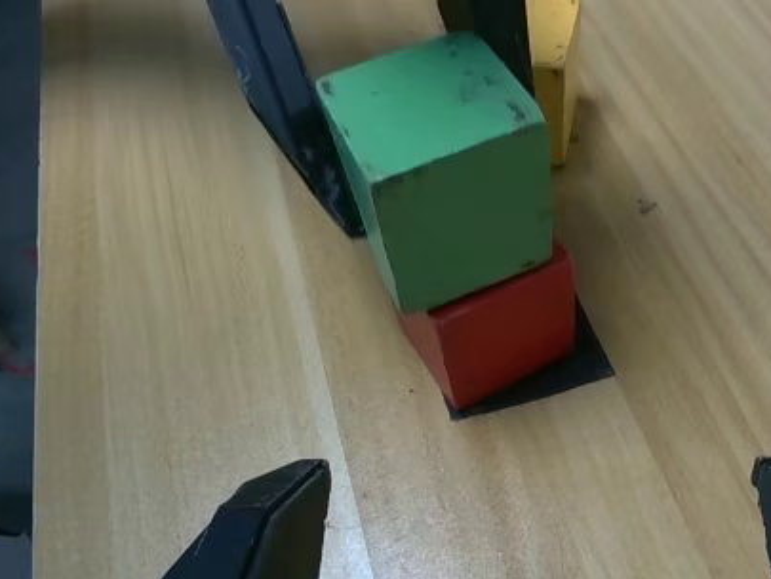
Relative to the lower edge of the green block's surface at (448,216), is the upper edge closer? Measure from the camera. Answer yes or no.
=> yes
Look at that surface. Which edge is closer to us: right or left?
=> left
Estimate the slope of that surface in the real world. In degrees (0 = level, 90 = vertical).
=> 87°
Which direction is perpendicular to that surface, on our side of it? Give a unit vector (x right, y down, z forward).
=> x=0.32, y=0.62, z=-0.72
